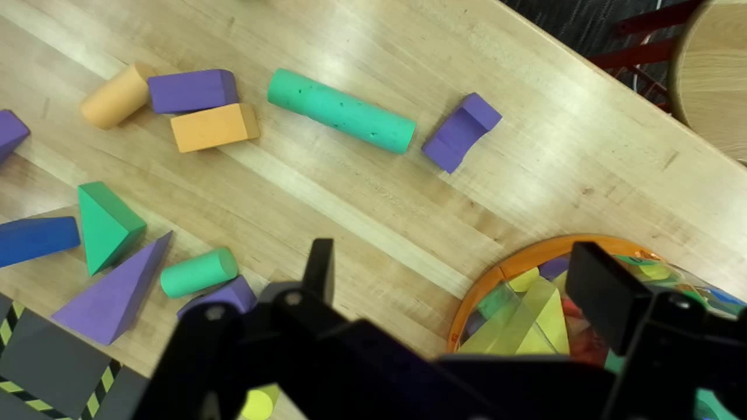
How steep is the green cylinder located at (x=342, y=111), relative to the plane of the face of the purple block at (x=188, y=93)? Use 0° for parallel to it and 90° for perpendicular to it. 4 degrees
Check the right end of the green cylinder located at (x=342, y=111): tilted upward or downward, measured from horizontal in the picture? down
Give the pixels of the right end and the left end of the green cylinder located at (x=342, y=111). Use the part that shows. (x=410, y=141) and (x=271, y=80)
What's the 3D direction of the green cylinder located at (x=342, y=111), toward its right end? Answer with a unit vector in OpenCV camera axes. [0.92, 0.40, -0.02]
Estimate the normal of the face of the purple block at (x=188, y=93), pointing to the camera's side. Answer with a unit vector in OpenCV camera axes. [-0.02, 0.17, -0.99]
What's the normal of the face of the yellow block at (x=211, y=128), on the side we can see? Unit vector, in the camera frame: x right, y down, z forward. [-0.05, 0.26, -0.96]
